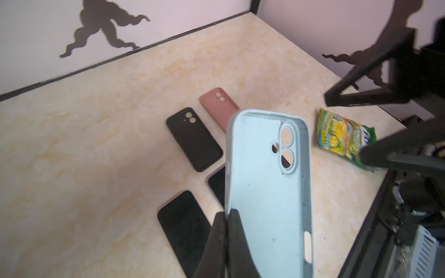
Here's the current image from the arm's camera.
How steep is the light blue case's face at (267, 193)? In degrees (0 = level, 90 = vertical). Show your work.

Normal (right, down, forward): [0.43, -0.04, -0.90]
Up: [0.12, -0.46, -0.88]
Result: 30°

